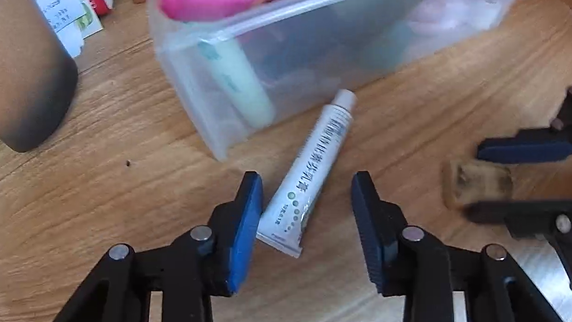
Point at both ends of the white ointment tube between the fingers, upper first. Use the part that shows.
349,91 and 271,246
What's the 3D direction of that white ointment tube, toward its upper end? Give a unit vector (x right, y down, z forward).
(0.46, -0.83, 0.32)
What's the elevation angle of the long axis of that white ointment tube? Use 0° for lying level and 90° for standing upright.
0°
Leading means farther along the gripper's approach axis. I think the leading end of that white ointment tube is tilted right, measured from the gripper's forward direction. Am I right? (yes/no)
Yes
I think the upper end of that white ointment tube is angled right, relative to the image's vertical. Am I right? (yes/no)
Yes
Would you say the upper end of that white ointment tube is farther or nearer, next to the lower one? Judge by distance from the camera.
Farther
